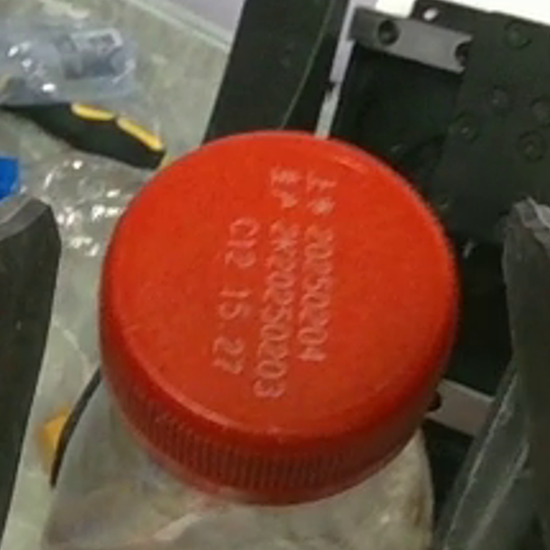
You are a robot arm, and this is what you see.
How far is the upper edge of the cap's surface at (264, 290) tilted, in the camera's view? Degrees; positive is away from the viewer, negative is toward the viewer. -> 23
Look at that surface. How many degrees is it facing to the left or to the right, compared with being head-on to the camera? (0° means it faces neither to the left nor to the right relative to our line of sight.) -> Right by 2 deg.
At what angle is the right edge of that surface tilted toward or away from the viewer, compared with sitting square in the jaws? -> Away by 4 deg.
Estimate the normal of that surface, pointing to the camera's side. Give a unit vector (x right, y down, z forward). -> x=0.04, y=-0.40, z=-0.91
